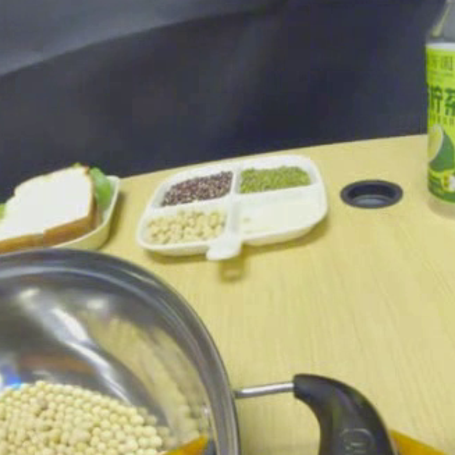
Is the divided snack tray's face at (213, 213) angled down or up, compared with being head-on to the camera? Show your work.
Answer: Normal (right, down, forward): [-0.21, -0.84, -0.50]
Result: Up.
